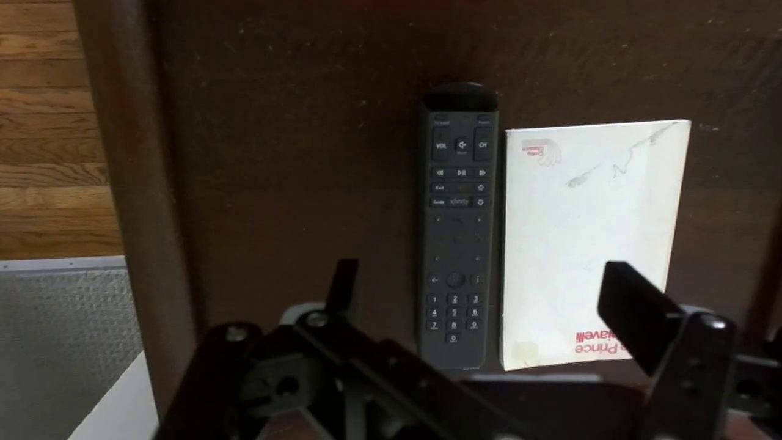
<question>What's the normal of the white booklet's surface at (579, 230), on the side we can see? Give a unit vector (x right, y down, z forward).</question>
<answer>[0.03, 0.30, -0.95]</answer>
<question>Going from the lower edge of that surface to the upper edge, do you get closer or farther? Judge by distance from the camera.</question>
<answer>closer</answer>
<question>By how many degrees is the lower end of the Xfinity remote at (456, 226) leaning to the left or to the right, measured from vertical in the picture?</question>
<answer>2° to the left</answer>
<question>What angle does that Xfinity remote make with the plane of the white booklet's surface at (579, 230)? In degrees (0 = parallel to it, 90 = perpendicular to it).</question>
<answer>1°</answer>
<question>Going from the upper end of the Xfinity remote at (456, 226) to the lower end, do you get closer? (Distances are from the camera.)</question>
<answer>no</answer>
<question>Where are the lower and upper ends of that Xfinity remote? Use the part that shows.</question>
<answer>(451, 369) and (462, 83)</answer>
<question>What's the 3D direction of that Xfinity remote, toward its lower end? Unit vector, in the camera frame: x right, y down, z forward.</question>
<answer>[0.01, 0.95, 0.32]</answer>
